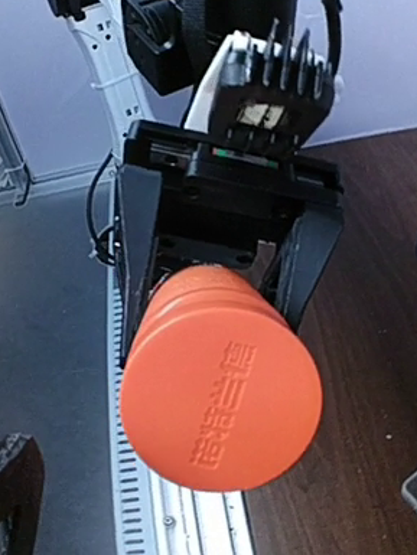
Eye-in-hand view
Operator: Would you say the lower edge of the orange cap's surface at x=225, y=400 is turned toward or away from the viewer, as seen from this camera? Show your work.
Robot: Normal (right, down, forward): [0.04, 0.11, -0.99]
Result: away
